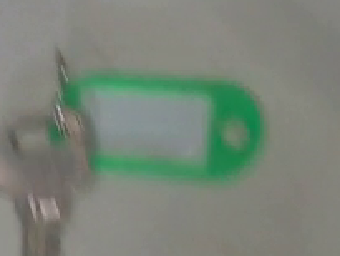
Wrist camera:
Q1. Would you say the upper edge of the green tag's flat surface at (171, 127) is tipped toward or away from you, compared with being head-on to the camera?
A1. away from me

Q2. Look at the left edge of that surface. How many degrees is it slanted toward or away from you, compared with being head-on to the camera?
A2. 8° away from me

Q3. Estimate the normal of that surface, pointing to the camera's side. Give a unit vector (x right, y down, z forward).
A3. [-0.13, -0.26, -0.96]

